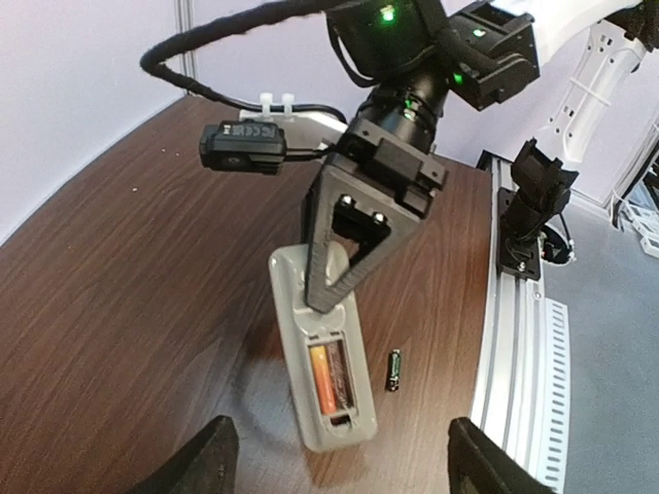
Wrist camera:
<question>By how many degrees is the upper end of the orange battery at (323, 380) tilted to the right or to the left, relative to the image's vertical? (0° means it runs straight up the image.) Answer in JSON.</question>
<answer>{"direction": "left", "degrees": 11}</answer>
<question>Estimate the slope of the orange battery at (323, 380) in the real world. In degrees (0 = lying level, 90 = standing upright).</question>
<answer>32°</answer>
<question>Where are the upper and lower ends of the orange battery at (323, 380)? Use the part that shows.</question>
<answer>(317, 346) and (329, 414)</answer>
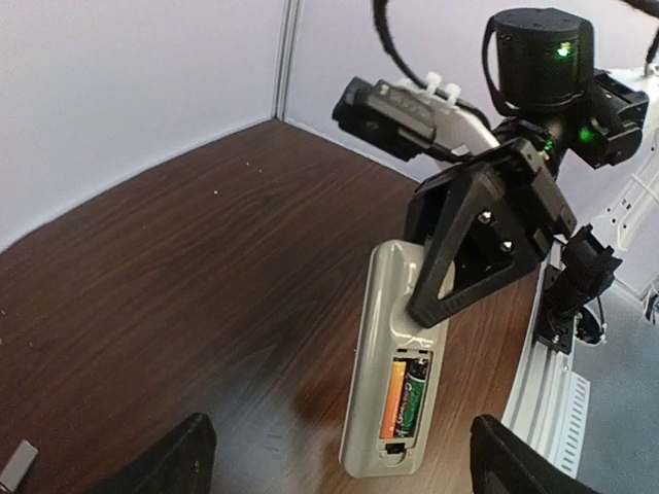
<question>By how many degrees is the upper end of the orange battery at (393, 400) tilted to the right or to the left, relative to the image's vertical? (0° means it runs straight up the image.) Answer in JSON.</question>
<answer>{"direction": "right", "degrees": 11}</answer>
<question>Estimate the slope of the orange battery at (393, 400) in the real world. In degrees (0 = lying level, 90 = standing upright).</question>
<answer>40°</answer>
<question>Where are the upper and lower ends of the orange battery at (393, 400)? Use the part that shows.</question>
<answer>(400, 361) and (385, 439)</answer>
